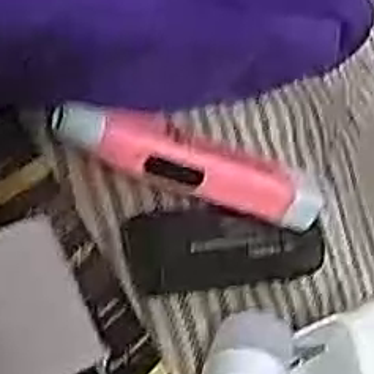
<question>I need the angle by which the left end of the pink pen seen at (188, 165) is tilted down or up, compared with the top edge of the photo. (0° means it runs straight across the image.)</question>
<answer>up by 20 degrees</answer>
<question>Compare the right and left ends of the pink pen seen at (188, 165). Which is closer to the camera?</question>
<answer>the left end</answer>
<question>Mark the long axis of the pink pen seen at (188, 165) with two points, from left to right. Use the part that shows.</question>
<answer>(53, 117) and (320, 214)</answer>
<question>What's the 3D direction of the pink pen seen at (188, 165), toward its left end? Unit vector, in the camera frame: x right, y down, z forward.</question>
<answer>(-0.81, -0.27, -0.52)</answer>
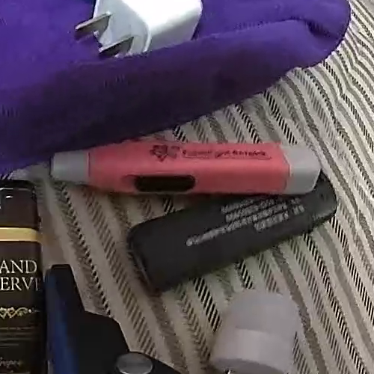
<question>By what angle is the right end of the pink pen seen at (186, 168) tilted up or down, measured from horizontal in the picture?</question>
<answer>0 degrees</answer>
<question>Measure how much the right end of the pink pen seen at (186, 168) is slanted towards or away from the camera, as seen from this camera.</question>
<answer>away from the camera by 15 degrees</answer>
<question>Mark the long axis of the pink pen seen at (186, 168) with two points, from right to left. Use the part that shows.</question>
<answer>(319, 169) and (51, 168)</answer>
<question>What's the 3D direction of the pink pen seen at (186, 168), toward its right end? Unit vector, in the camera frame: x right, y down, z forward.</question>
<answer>(0.97, 0.00, 0.24)</answer>
